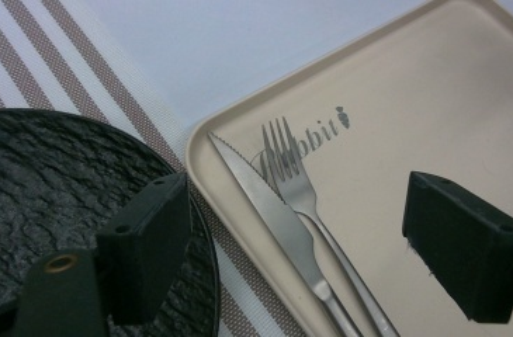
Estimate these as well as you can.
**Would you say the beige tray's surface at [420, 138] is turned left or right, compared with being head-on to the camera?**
Right.

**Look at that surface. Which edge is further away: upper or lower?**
Upper.

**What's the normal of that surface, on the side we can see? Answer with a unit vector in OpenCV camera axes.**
x=0.15, y=-0.40, z=-0.90

